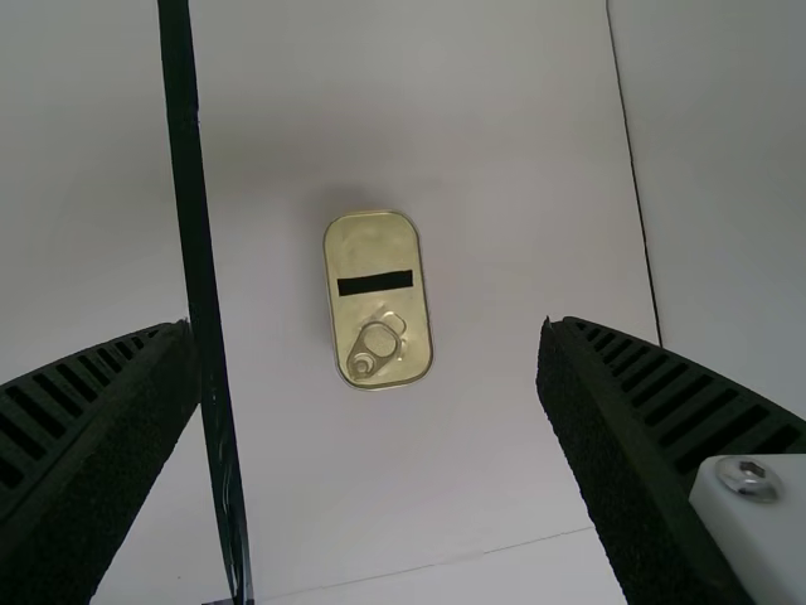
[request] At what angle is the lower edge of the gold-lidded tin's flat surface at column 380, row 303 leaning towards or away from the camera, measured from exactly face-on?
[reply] Towards by 4°.
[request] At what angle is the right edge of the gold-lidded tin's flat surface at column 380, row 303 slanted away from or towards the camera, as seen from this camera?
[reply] Away by 4°.
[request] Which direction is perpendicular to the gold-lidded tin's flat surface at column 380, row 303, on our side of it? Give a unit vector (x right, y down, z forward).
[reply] (0.12, -0.07, -0.99)
